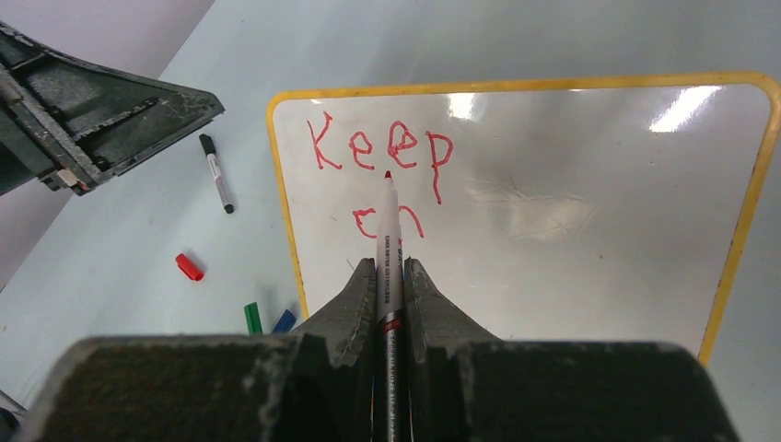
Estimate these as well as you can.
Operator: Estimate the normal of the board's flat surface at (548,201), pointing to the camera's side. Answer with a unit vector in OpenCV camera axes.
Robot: [-0.34, 0.35, -0.87]
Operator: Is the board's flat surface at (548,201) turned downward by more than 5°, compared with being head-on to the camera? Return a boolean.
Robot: true
